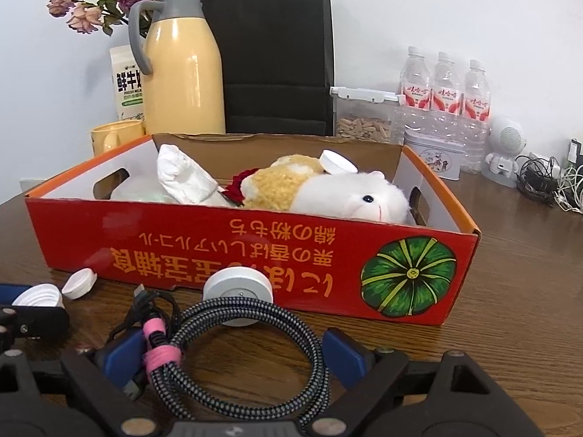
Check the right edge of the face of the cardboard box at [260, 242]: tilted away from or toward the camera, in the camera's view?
toward
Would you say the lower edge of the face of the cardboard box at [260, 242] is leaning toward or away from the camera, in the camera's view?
away
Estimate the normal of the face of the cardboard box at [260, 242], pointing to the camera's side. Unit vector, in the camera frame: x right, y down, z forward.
(-0.12, 0.46, -0.88)
